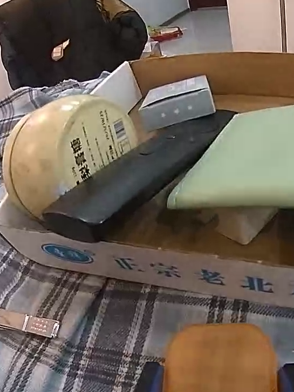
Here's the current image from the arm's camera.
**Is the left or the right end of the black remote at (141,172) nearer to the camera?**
Left

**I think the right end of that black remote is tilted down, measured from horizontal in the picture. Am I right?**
No

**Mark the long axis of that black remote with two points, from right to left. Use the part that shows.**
(234,112) and (54,240)

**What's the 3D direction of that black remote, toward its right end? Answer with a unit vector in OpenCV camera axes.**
(0.58, -0.48, 0.66)

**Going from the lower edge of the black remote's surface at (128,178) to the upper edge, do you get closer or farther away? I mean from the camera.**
Farther away

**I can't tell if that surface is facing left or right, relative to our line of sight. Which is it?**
Left

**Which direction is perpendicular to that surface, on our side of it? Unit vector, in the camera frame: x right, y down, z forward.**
(-0.14, -0.86, -0.49)

